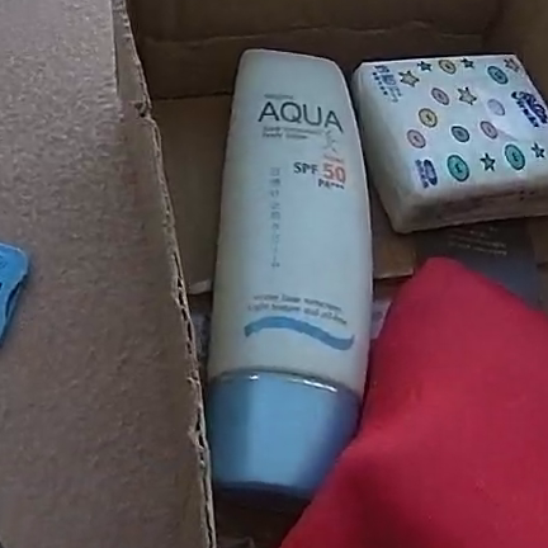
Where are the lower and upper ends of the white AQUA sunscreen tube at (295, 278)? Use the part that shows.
(266, 504) and (295, 50)
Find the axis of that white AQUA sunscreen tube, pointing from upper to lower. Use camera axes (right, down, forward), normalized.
(-0.08, 0.88, -0.48)
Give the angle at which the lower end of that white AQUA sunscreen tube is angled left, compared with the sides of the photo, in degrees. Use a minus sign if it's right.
4
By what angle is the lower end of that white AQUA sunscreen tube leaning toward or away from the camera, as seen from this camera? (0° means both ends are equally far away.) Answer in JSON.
{"direction": "toward", "degrees": 31}
